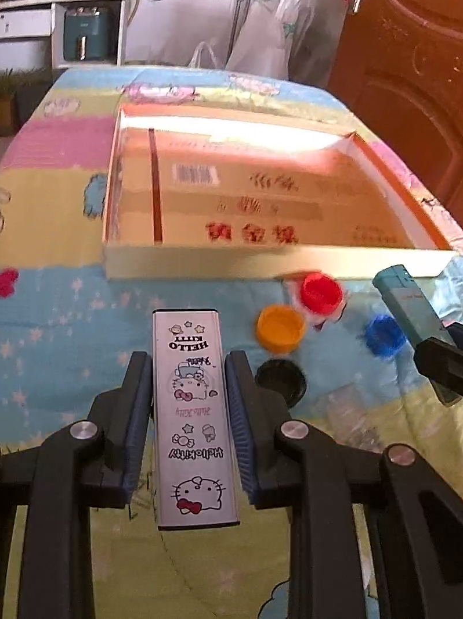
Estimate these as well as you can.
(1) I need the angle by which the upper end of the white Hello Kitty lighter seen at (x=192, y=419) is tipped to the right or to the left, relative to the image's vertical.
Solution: 2° left
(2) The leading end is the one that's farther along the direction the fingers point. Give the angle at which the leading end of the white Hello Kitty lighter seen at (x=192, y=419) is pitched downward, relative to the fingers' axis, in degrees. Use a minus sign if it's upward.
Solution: -40
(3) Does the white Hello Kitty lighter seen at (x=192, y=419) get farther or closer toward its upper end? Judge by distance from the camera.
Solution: farther
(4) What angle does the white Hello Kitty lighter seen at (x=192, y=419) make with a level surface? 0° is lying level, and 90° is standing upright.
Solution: 8°
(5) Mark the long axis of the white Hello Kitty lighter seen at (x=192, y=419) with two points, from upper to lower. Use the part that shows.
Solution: (x=188, y=308) and (x=197, y=528)
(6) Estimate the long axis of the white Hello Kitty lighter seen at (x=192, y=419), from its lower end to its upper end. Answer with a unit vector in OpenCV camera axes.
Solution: (-0.10, -0.88, 0.47)
